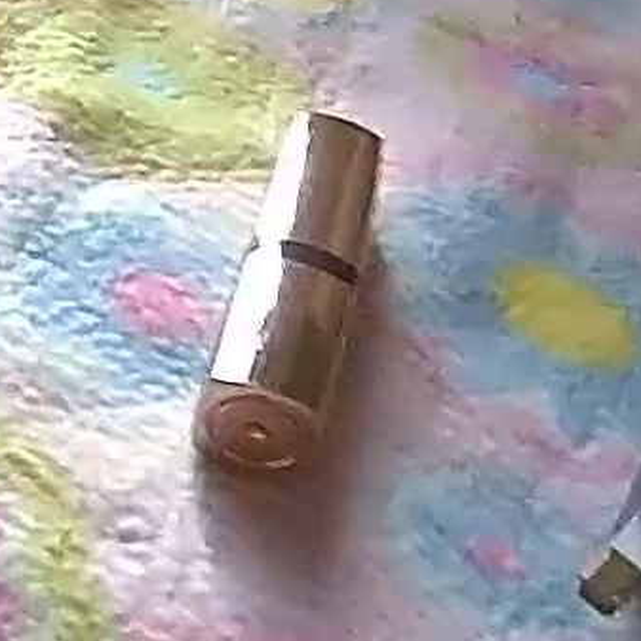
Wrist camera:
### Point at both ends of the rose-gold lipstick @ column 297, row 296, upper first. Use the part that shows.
column 340, row 115 and column 249, row 476

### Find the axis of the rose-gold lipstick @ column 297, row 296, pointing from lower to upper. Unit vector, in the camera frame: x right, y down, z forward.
x=0.18, y=-0.72, z=0.67

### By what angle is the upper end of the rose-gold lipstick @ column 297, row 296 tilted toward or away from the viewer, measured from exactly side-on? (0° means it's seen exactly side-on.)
44° away.

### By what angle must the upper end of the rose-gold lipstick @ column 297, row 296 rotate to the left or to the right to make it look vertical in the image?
Turn it 14° left.

